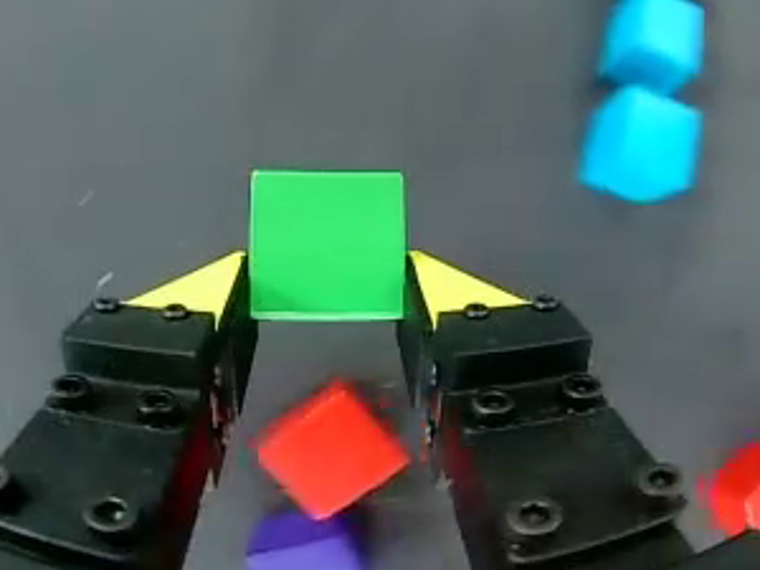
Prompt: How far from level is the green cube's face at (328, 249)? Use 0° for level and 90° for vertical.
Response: 2°

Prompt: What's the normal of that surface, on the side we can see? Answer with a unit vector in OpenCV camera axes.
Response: x=0.09, y=-0.01, z=-1.00

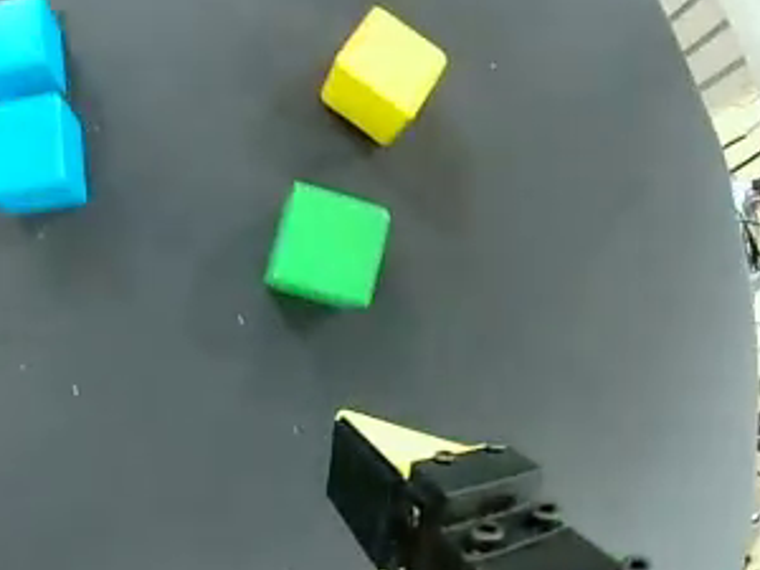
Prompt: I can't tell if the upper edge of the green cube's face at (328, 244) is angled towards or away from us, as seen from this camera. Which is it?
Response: Away

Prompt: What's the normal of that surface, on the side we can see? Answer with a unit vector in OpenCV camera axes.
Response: x=0.30, y=-0.08, z=-0.95

